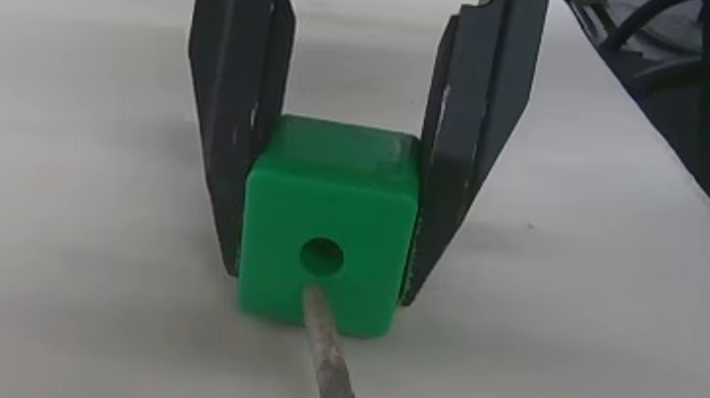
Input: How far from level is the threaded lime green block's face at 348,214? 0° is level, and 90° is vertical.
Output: 84 degrees
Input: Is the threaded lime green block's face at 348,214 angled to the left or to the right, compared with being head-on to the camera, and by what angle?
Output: 6 degrees to the left
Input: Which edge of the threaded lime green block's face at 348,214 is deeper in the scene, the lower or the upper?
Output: the lower edge
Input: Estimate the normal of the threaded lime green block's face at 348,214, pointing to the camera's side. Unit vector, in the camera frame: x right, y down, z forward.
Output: x=-0.10, y=0.38, z=-0.92
